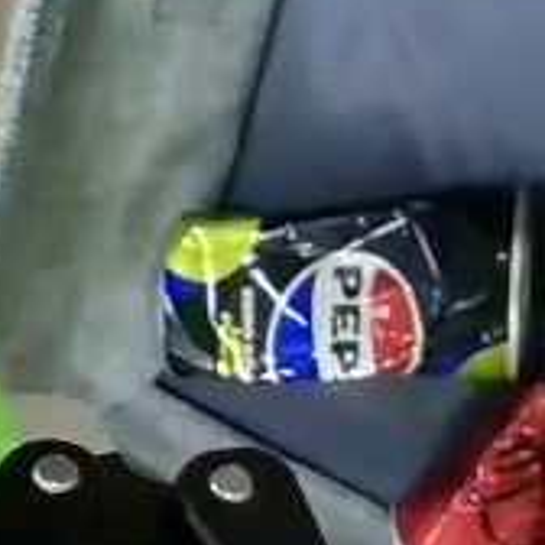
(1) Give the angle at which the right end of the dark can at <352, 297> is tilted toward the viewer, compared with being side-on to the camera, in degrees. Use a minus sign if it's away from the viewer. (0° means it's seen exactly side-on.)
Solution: 8
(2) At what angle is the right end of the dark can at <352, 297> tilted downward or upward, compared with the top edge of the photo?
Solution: upward by 4 degrees
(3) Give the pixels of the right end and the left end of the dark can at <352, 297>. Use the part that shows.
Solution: <533, 280> and <167, 307>
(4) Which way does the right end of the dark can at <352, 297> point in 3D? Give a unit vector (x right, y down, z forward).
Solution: x=0.98, y=-0.04, z=-0.20
